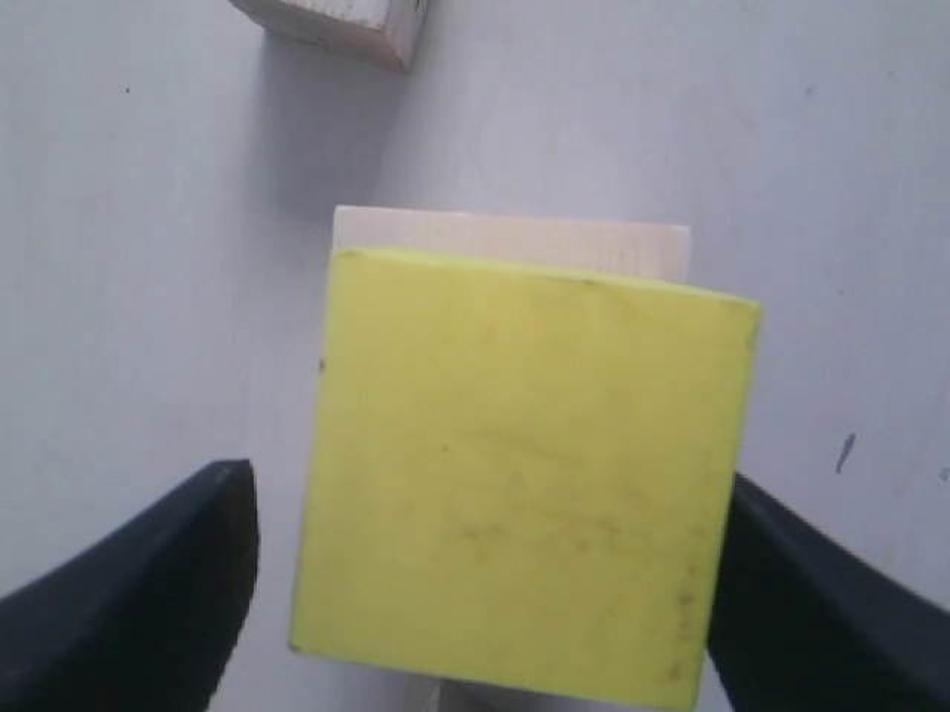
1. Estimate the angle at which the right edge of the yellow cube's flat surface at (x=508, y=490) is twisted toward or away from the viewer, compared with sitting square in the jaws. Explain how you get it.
Normal (right, down, forward): x=-0.05, y=0.14, z=-0.99
Line between the fingertips: x=1.00, y=0.00, z=0.00
Result: 3° toward
